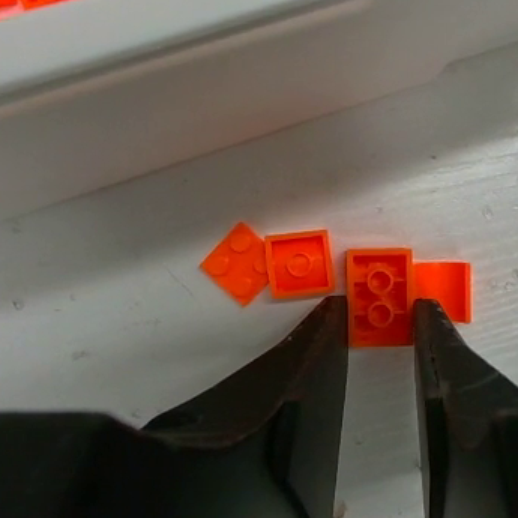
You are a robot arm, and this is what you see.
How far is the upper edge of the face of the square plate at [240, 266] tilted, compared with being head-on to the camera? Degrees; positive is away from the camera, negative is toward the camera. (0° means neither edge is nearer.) -3
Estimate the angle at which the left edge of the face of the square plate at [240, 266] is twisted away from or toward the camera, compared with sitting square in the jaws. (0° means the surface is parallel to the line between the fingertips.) toward the camera by 2°
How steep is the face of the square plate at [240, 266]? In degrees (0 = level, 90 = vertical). 4°
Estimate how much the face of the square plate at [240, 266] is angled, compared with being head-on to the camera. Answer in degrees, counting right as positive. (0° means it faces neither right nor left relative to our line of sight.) -14
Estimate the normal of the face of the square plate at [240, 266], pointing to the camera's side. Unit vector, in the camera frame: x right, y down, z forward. (-0.22, 0.05, -0.97)
